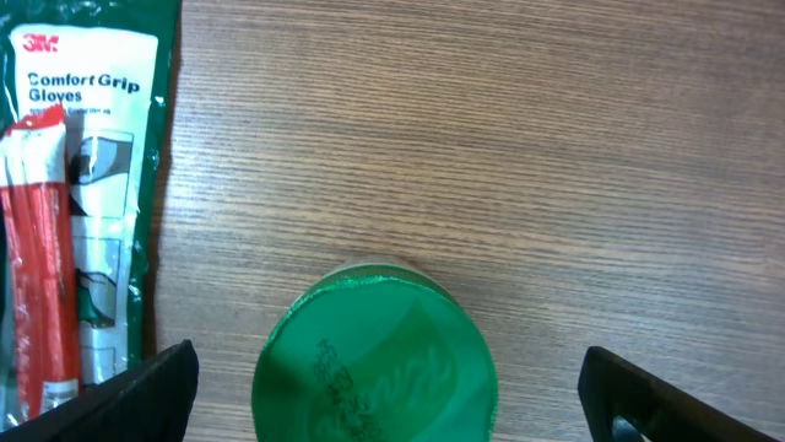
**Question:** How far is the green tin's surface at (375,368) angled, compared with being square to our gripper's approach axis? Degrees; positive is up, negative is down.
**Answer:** 21

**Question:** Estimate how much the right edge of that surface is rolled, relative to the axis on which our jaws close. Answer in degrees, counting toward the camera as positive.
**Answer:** -2

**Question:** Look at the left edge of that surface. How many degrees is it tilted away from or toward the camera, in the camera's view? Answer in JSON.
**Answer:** {"direction": "none", "degrees": 0}

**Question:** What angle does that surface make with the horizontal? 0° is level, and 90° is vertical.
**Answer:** 5°

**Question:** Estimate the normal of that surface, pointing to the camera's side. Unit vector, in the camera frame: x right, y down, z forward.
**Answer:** (0.05, 0.06, -1.00)

